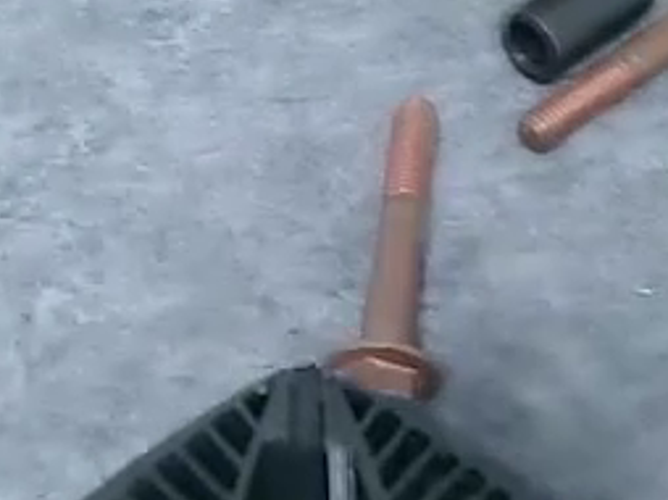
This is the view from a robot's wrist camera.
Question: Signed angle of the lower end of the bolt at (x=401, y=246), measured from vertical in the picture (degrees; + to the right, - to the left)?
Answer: -7

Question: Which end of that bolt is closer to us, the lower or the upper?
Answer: the lower end

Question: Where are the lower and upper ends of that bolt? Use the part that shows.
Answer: (x=382, y=395) and (x=419, y=99)

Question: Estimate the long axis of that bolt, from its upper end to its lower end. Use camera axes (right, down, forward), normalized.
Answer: [-0.13, 0.76, -0.64]

